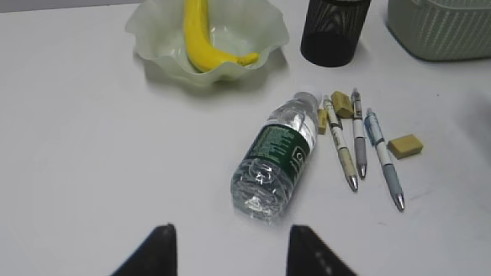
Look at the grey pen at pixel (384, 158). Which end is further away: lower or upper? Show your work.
Ends: upper (366, 108); lower (403, 210)
Axis, lower to upper (right, down, forward): [-0.04, -0.73, 0.69]
Result: the upper end
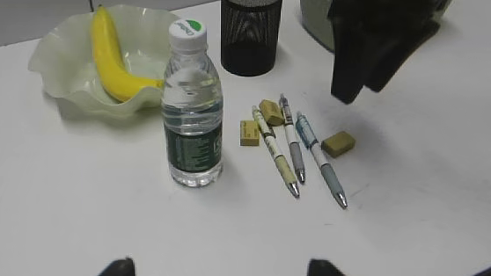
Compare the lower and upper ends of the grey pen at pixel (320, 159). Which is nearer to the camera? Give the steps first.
Ends: lower (346, 207); upper (296, 113)
Axis, upper to lower (right, down, forward): [0.27, 0.68, -0.68]
Result: the lower end
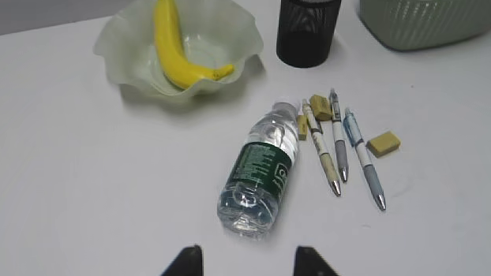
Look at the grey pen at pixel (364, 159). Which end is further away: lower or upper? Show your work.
Ends: upper (344, 108); lower (384, 210)
Axis, lower to upper (right, down, forward): [-0.13, -0.75, 0.64]
Result: the upper end
